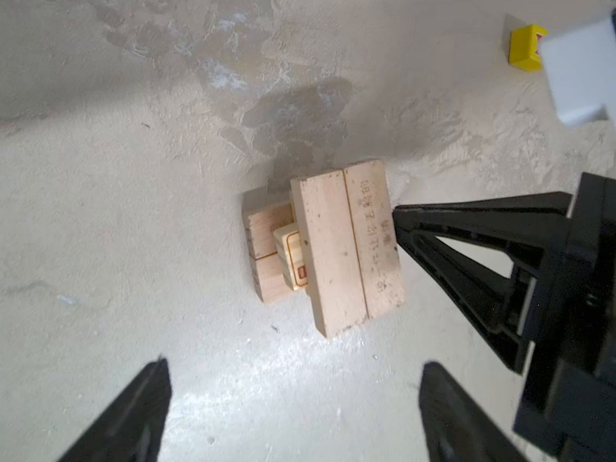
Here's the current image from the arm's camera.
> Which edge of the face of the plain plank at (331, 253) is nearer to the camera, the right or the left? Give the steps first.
Normal (right, down, forward): (0.41, 0.16, -0.90)
Result: left
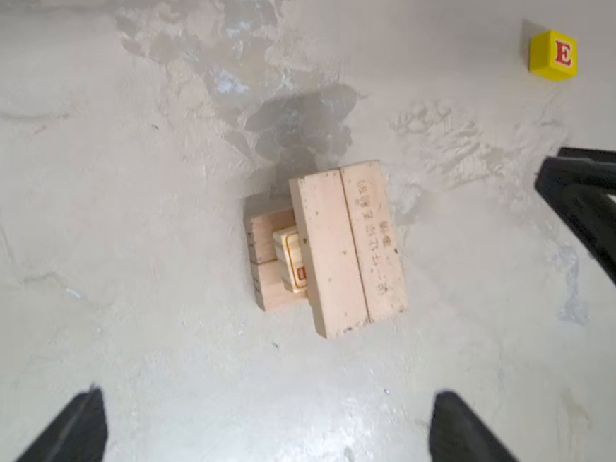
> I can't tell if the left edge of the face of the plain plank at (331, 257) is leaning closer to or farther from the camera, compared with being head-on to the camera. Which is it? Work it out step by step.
Normal (right, down, forward): (0.39, 0.04, -0.92)
Result: closer
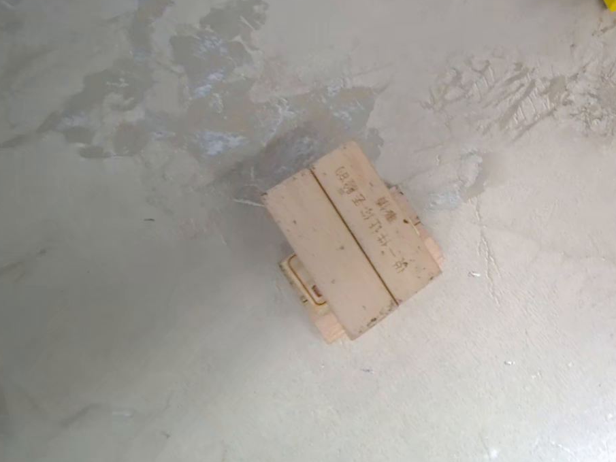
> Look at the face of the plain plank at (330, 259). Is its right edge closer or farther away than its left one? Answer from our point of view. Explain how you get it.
Normal (right, down, forward): (-0.23, -0.18, -0.96)
Result: closer
